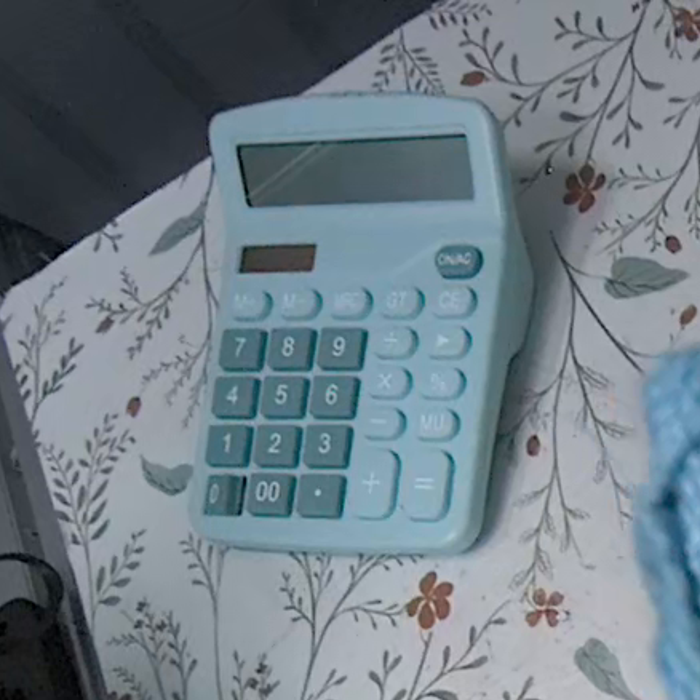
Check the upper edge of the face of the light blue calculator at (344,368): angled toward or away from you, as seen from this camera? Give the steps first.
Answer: Normal (right, down, forward): (-0.64, -0.43, -0.64)
Result: Away
